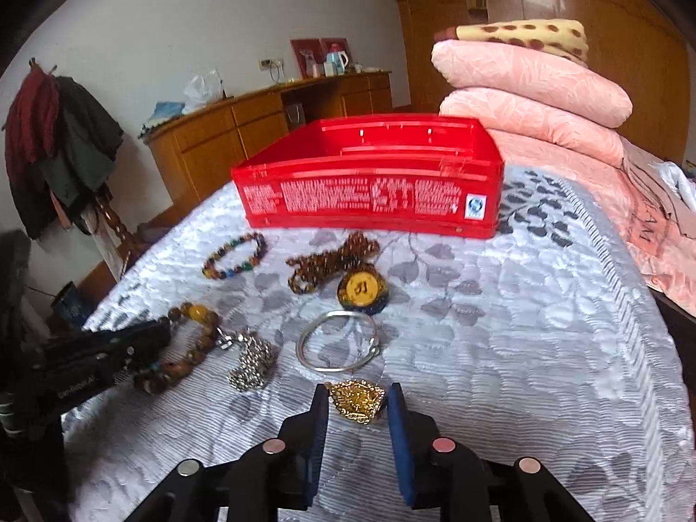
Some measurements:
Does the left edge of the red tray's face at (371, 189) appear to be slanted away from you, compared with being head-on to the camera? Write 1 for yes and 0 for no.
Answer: 1
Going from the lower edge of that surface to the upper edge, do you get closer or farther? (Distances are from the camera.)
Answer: Closer.
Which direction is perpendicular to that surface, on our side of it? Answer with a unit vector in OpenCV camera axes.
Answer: x=-0.30, y=0.60, z=-0.74
